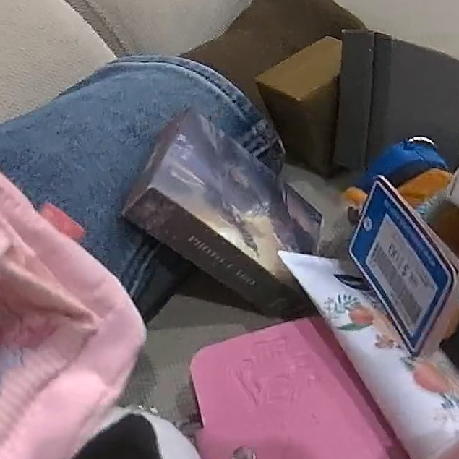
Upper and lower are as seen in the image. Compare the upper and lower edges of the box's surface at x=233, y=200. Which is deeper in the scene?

the upper edge

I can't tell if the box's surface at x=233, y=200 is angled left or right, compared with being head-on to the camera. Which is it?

right

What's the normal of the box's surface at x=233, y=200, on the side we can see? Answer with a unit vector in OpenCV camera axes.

x=0.60, y=-0.40, z=-0.69

